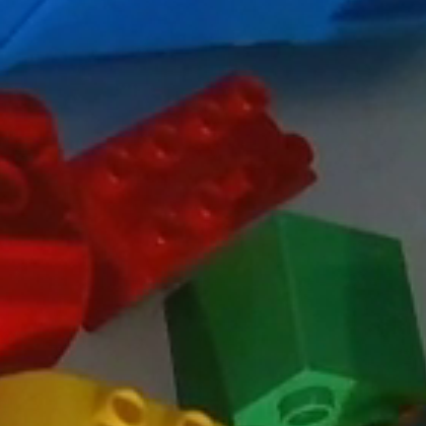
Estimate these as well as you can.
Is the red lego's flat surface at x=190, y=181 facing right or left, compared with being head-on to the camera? Right
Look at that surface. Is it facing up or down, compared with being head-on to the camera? Up
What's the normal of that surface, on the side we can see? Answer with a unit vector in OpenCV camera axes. [0.64, -0.53, -0.56]
